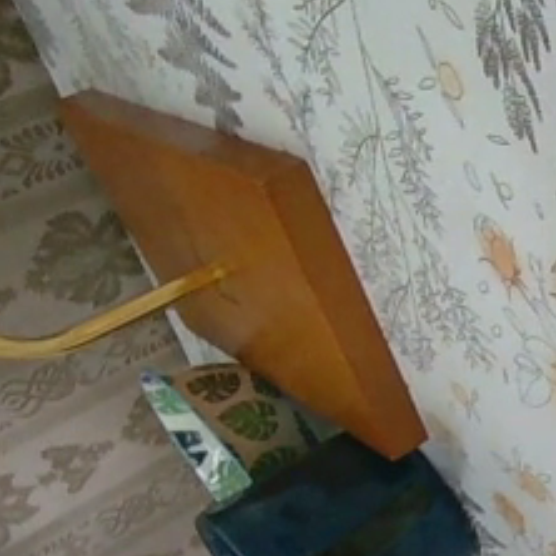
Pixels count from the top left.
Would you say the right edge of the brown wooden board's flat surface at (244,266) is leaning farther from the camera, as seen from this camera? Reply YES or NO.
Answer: NO
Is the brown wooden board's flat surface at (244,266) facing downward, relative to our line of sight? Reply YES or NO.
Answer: YES
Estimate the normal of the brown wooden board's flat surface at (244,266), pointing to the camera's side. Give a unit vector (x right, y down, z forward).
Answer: (-0.83, 0.48, -0.28)
